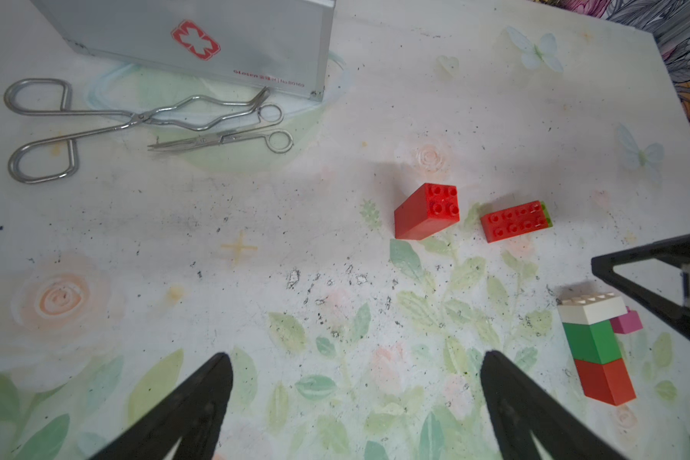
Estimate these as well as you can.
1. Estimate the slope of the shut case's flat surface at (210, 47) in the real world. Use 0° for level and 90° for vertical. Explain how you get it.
Normal (right, down, forward): x=-0.06, y=0.97, z=-0.23
Up: x=0.18, y=-0.25, z=-0.95
Result: 88 degrees
